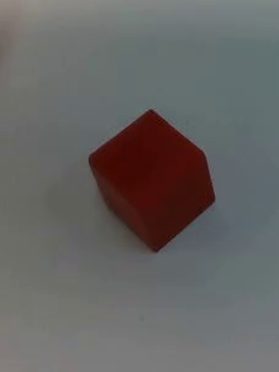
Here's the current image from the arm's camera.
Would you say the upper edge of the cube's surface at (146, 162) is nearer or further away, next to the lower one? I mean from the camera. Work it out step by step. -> Normal (right, down, forward): [-0.20, -0.54, -0.82]
Result: Further away.
